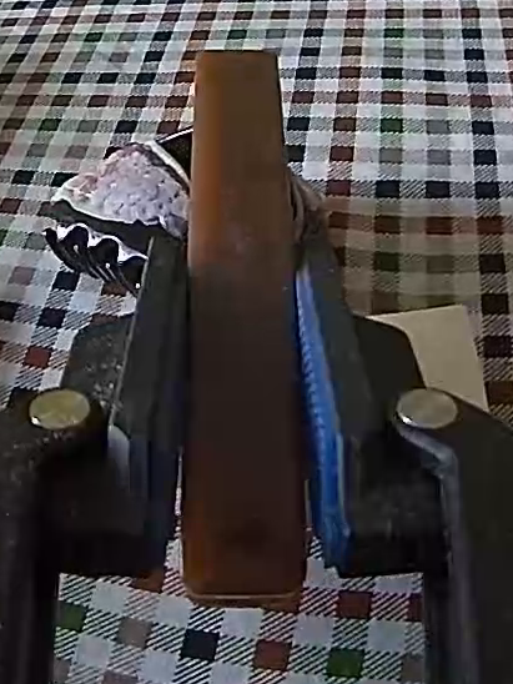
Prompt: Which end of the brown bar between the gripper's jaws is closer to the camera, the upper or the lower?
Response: lower

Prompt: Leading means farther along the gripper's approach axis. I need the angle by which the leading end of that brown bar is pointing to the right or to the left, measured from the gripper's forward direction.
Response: 0 degrees

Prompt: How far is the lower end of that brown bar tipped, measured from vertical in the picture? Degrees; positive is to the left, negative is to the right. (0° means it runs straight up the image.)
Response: -1

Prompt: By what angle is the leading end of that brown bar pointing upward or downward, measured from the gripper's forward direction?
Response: 28 degrees up

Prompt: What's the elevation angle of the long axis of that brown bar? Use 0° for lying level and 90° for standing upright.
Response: 5 degrees

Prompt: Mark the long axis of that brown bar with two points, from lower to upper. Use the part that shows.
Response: column 244, row 602 and column 239, row 51

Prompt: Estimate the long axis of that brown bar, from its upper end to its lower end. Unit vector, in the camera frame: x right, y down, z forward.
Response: x=0.02, y=0.90, z=-0.44

